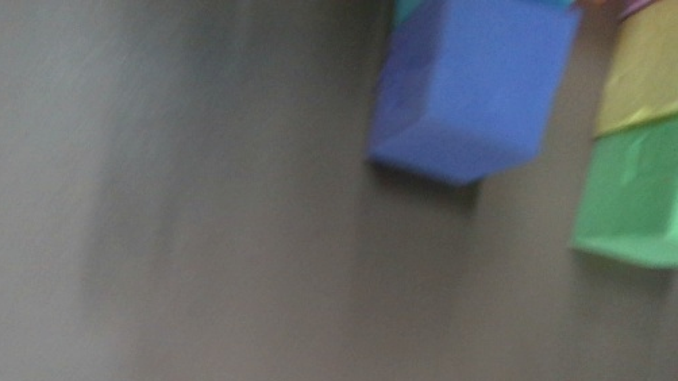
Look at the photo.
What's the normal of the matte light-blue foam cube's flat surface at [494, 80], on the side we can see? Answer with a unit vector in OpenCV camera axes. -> [0.32, -0.14, -0.94]
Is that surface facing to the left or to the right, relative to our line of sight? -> To the right
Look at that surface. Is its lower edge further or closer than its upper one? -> Closer
